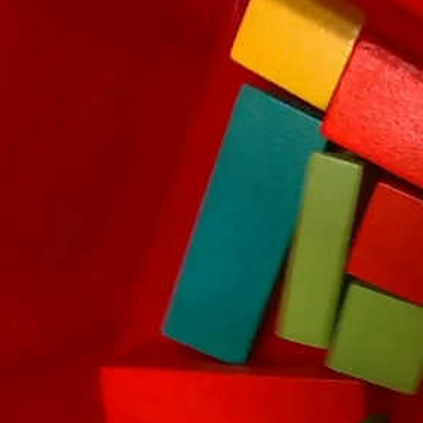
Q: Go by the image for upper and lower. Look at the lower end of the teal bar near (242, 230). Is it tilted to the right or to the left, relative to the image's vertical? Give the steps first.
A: Ends: lower (203, 355); upper (283, 101)
Result: to the left
